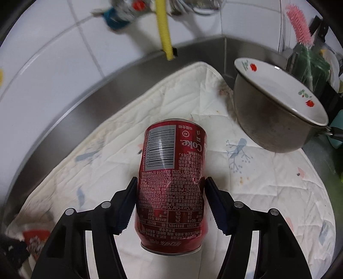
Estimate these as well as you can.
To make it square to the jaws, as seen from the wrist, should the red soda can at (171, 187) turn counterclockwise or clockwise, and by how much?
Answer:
0 degrees
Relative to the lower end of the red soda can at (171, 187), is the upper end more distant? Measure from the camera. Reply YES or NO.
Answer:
YES
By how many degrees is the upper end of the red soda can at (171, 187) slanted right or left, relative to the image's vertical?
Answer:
0 degrees
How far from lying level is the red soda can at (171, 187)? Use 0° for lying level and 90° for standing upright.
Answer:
6 degrees
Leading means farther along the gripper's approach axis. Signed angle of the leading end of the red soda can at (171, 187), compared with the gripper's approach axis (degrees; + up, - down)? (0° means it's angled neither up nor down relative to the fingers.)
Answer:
49
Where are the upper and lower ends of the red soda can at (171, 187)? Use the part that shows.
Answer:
(171, 118) and (171, 255)
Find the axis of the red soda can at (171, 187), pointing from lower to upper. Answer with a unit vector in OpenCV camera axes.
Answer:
(0.00, -0.88, 0.48)
